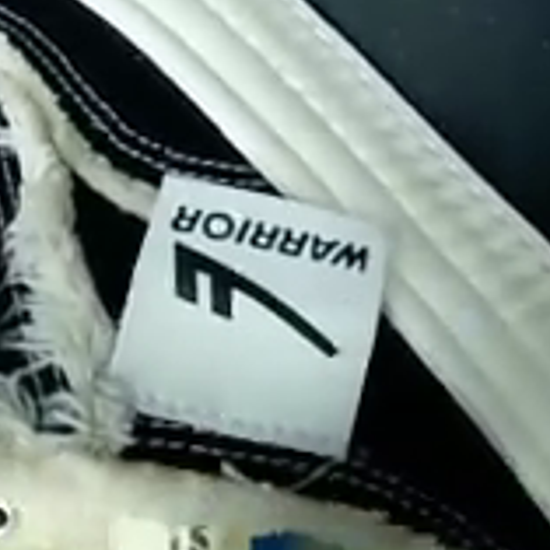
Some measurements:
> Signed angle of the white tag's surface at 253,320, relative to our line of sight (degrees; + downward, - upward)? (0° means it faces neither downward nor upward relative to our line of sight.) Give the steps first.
Normal (right, down, forward): (-0.11, -0.31, -0.94)
Result: -15
